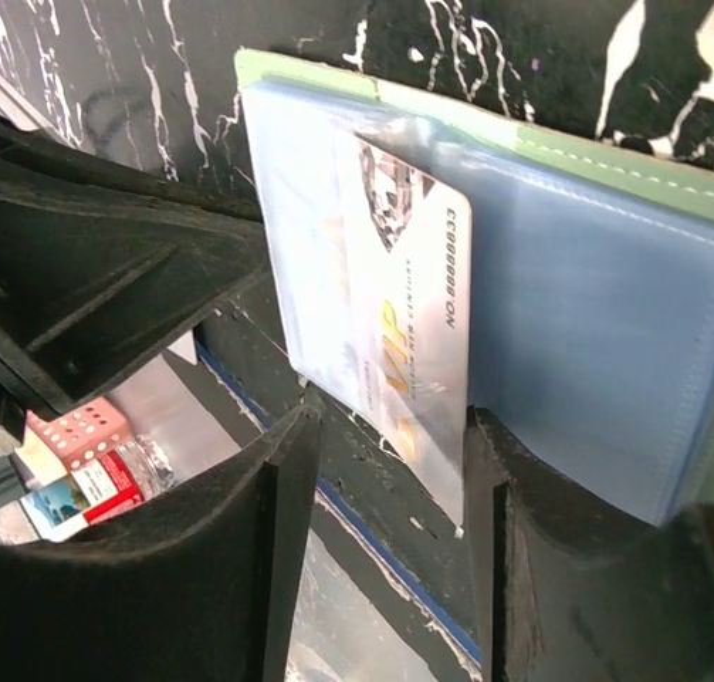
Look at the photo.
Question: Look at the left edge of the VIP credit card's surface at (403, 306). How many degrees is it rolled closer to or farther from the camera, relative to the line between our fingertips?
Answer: Farther from the camera by 50°.

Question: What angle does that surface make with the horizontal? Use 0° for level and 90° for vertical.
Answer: 3°.

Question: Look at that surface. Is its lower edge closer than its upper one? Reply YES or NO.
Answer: NO

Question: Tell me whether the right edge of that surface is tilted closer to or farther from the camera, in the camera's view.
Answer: Closer to the camera.

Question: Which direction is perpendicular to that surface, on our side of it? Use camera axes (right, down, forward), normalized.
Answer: x=-0.81, y=0.38, z=-0.45

